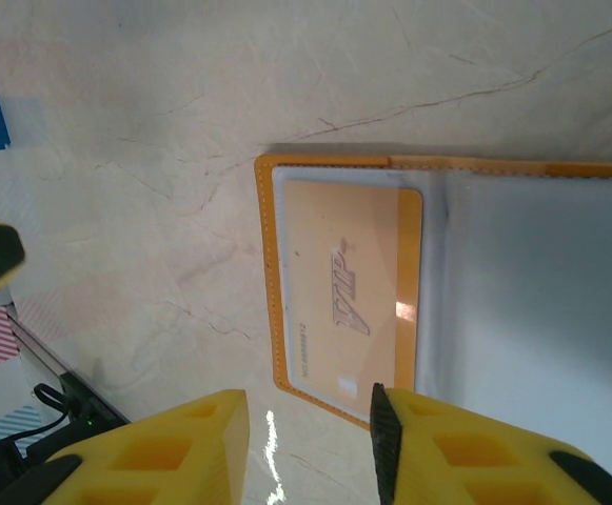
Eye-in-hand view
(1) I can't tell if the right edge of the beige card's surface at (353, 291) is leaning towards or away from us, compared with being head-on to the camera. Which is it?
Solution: towards
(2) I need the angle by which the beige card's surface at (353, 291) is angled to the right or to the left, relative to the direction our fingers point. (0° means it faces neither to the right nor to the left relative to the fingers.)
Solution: left by 42 degrees
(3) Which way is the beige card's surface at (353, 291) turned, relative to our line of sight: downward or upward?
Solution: down
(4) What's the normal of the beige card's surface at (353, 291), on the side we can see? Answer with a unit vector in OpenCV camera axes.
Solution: [-0.67, 0.27, -0.70]
